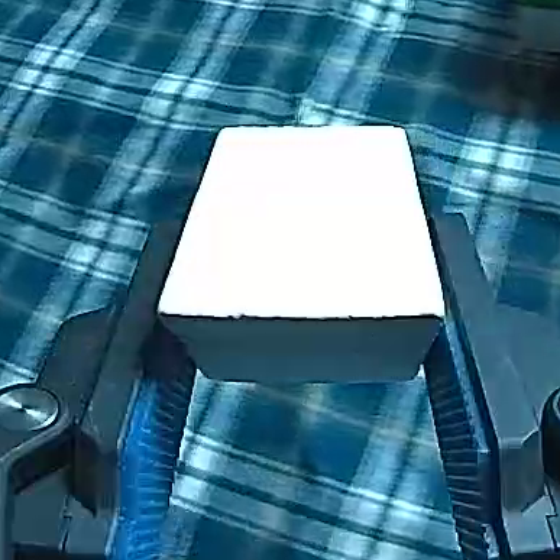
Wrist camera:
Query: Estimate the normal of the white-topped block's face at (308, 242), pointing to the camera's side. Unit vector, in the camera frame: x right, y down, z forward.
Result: (-0.07, -0.75, -0.66)
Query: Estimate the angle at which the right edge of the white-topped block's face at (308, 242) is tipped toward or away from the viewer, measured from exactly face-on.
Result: 5 degrees toward
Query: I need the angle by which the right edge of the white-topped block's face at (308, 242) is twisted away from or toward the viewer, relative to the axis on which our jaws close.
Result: 3 degrees toward
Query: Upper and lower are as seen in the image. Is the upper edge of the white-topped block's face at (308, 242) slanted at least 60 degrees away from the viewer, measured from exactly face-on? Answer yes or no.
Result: no
